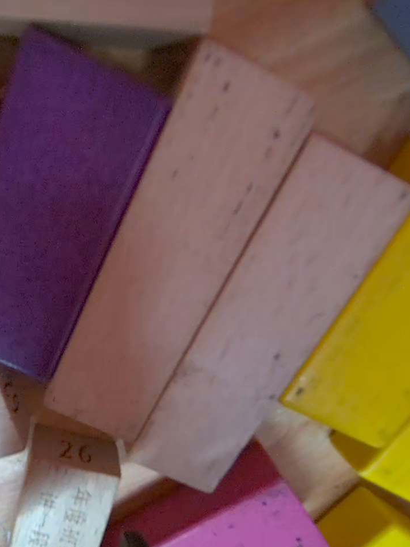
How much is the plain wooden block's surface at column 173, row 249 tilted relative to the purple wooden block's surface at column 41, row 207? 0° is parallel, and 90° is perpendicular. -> 2°
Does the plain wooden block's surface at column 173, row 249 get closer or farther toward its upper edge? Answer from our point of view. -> closer
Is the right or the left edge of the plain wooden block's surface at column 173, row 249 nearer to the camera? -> left
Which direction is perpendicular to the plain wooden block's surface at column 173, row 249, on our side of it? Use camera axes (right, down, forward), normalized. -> [0.27, 0.22, -0.94]
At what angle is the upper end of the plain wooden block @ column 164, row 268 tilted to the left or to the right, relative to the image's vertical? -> 27° right
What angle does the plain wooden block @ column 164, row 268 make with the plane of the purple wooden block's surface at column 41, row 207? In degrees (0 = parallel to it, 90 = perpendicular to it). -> 1°
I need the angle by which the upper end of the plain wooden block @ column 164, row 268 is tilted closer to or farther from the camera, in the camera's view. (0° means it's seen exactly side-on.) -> 7° closer
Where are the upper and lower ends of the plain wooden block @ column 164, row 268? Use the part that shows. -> column 269, row 65 and column 81, row 427
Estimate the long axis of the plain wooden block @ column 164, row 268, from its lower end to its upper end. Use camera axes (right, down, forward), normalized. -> [0.48, -0.87, -0.07]
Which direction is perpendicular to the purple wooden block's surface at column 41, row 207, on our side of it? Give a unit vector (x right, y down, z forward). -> [0.29, 0.22, -0.93]
